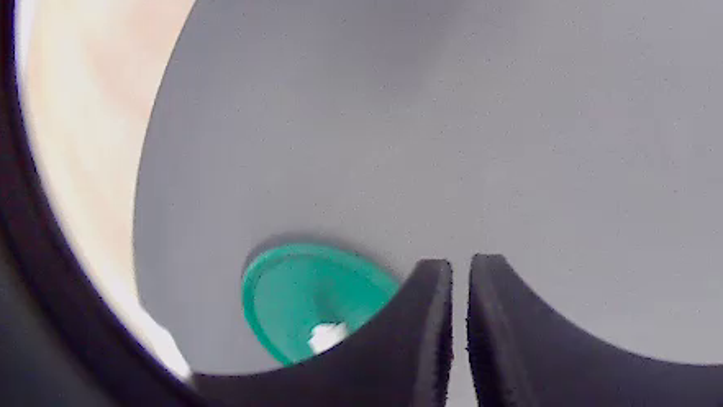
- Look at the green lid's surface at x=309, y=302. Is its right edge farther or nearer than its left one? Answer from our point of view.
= Nearer.
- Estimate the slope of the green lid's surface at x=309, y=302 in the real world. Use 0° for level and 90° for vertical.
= 1°.
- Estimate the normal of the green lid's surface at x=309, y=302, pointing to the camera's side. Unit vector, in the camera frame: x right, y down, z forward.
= (-0.18, 0.04, -0.98)
